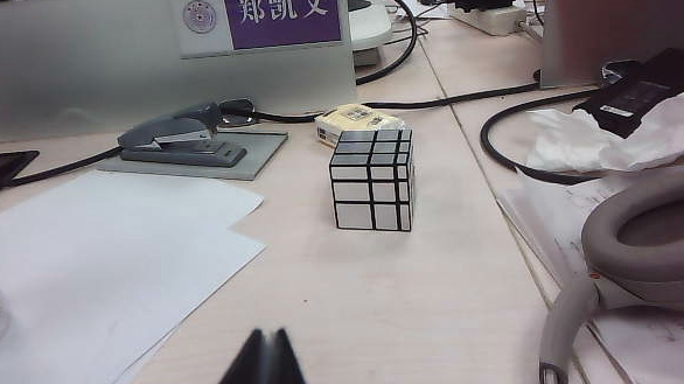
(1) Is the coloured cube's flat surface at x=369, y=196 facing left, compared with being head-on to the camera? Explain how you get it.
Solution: Normal (right, down, forward): [-0.17, 0.56, -0.81]
Result: yes
